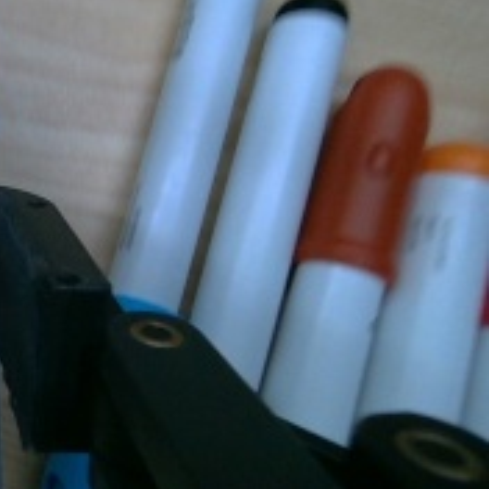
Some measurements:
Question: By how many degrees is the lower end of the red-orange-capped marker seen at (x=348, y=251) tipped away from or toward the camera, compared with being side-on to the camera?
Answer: 19° toward the camera

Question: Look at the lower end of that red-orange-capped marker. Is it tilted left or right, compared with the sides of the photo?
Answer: Left

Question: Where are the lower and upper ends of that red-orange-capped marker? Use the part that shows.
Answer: (x=296, y=426) and (x=402, y=67)

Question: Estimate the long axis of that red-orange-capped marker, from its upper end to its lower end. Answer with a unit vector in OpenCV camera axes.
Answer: x=-0.28, y=0.92, z=-0.28

